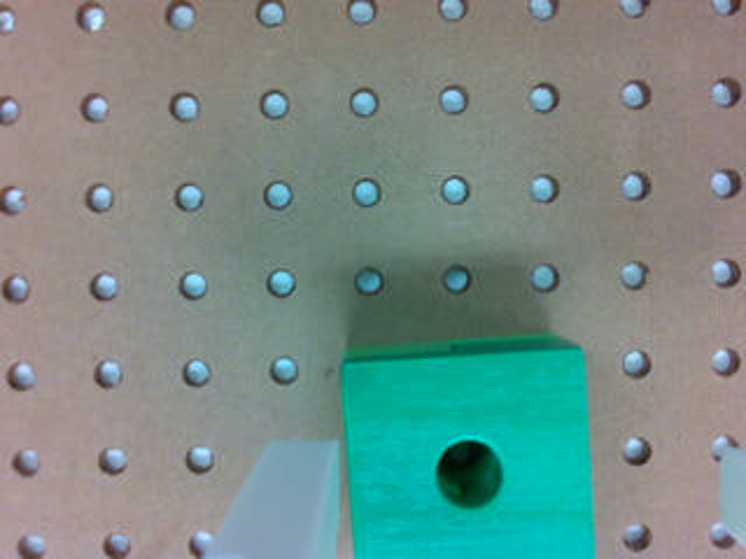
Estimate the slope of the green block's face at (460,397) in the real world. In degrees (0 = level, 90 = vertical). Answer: 1°
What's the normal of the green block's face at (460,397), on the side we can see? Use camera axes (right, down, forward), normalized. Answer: (-0.01, 0.05, -1.00)
